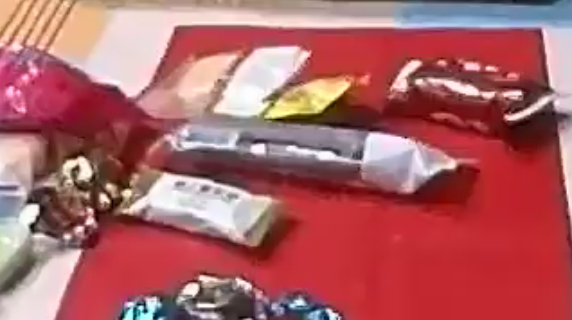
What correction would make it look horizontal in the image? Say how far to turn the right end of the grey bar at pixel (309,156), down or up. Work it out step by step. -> Ends: right (467,173); left (151,138)
Result: turn it 6° up
